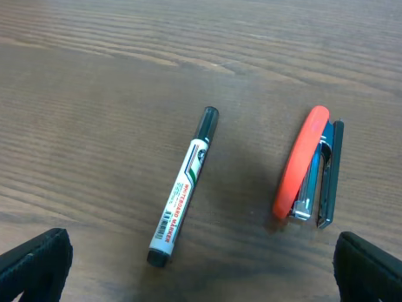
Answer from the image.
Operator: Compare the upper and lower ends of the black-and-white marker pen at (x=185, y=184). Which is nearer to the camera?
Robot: The lower end.
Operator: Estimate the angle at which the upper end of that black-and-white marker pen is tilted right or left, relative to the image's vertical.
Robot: Right by 21 degrees.
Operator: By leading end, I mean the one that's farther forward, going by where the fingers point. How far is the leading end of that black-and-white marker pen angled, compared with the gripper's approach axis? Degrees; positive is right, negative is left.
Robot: 20
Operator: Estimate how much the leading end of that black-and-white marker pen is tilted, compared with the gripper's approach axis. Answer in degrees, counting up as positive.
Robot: 31
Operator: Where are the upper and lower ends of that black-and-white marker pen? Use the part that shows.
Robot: (x=214, y=107) and (x=153, y=266)
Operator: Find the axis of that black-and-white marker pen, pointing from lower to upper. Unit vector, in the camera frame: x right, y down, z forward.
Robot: [0.30, -0.80, 0.51]
